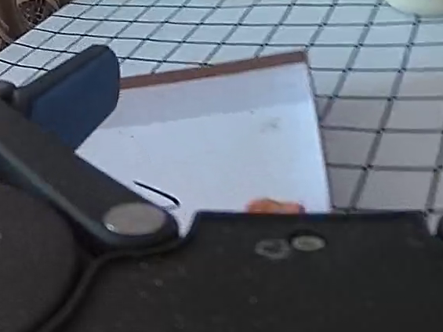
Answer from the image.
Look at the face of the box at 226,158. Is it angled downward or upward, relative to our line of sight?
up

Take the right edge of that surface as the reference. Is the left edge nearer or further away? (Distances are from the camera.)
further away

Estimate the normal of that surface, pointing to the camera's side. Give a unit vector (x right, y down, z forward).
x=-0.24, y=-0.74, z=-0.63

